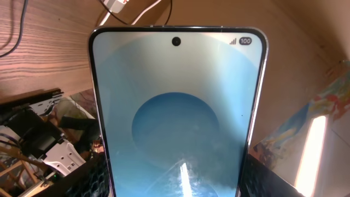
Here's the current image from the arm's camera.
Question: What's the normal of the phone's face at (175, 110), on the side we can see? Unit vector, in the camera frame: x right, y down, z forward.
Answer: x=-0.03, y=0.33, z=-0.94

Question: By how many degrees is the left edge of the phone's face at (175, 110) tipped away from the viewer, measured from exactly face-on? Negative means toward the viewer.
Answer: 2

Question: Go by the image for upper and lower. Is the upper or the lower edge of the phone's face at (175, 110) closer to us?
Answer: the upper edge

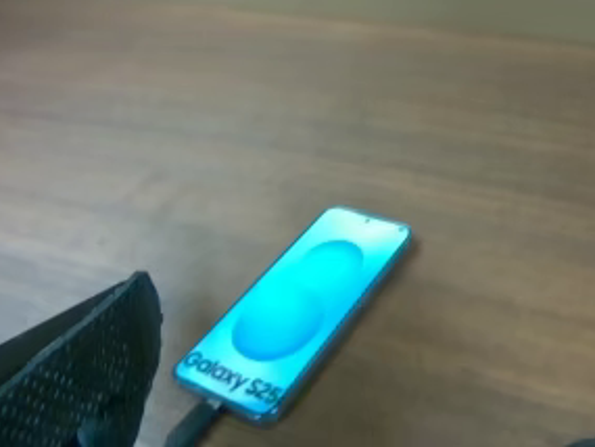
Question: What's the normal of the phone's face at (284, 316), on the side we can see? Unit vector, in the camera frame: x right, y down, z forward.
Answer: x=-0.22, y=-0.76, z=-0.61

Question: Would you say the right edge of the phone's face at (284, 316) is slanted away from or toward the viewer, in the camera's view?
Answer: toward the viewer

